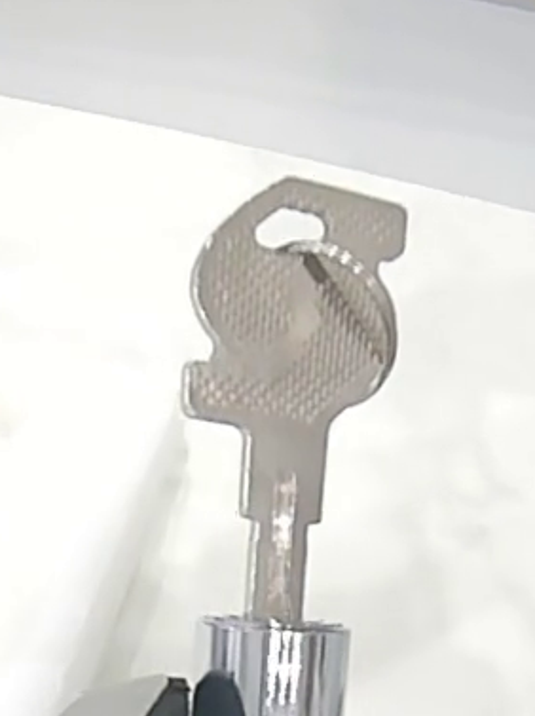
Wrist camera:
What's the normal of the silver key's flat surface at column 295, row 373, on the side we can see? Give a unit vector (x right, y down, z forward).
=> (0.17, -0.26, -0.95)
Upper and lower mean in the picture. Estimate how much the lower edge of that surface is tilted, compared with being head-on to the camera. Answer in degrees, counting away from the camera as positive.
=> -14
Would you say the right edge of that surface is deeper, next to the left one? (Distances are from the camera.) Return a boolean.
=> True
